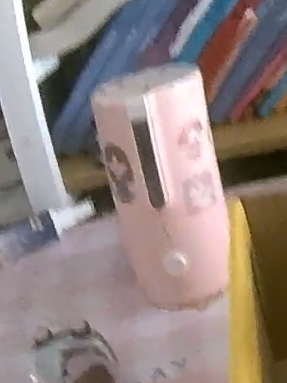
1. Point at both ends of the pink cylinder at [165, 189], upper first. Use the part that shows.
[143, 69] and [196, 306]
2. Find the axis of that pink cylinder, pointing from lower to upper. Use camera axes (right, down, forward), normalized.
x=-0.24, y=-0.91, z=-0.34
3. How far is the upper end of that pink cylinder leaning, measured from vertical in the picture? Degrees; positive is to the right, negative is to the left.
-12
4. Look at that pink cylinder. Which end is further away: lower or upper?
Lower
